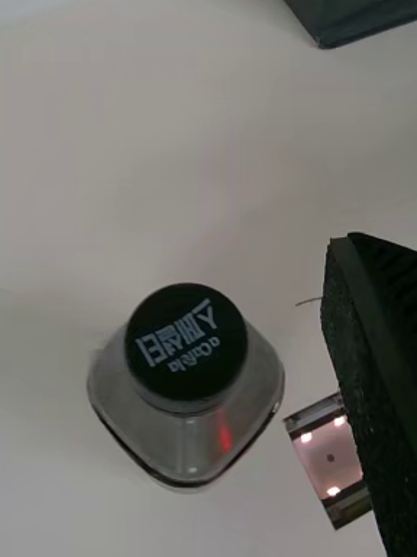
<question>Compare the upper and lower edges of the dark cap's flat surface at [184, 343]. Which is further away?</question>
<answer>The upper edge.</answer>
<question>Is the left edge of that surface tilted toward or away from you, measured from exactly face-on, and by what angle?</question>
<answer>0 deg.</answer>
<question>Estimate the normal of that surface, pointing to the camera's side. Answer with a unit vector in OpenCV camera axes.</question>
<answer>(0.04, -0.37, -0.93)</answer>
